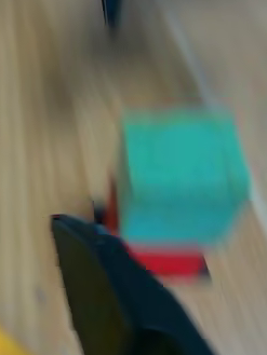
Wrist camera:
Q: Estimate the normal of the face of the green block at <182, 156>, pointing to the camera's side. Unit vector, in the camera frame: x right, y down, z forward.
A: x=0.12, y=-0.65, z=-0.75
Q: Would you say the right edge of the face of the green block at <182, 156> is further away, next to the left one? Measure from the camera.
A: yes
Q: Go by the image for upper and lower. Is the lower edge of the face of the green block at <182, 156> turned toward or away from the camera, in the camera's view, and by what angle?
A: 43 deg toward
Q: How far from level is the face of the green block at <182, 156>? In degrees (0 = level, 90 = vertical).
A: 1 deg
